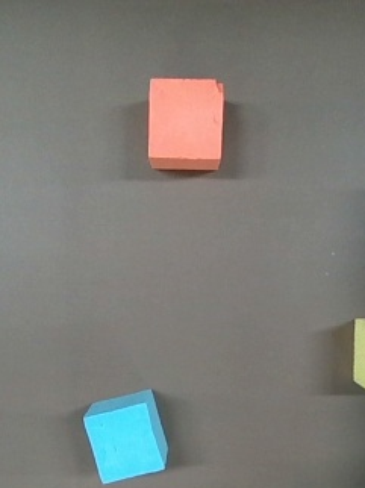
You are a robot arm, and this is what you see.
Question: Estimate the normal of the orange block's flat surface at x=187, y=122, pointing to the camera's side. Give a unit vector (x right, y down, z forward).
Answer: x=-0.06, y=0.12, z=-0.99

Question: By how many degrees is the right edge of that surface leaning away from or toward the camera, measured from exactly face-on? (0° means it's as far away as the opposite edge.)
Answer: 3° toward the camera

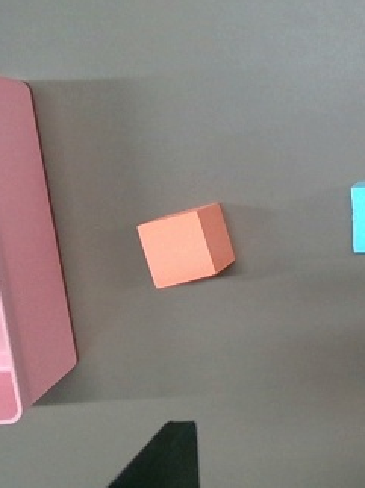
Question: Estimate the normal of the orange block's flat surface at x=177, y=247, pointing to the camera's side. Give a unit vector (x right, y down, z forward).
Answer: x=-0.37, y=0.18, z=-0.91

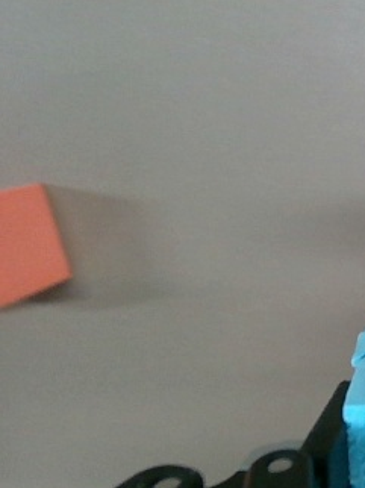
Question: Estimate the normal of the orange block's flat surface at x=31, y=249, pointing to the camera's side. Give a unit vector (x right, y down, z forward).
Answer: x=0.84, y=-0.16, z=-0.53

